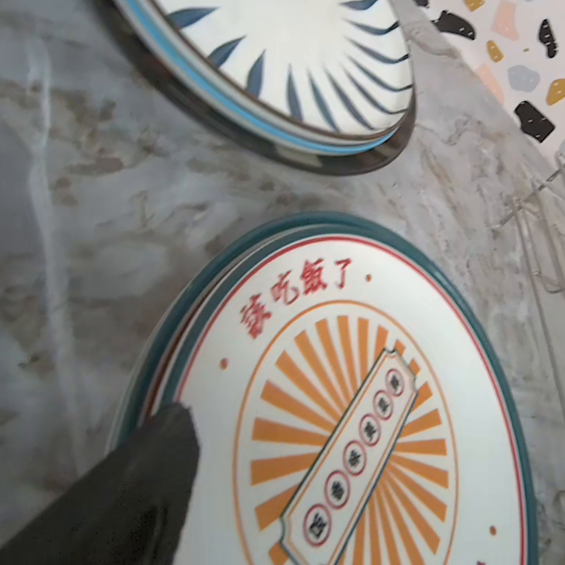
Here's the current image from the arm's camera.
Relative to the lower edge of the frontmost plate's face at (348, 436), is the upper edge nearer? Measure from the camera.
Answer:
No
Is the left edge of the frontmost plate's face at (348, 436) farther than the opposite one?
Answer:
No
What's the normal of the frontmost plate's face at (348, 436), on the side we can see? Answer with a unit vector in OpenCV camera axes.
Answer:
(0.55, -0.32, -0.77)
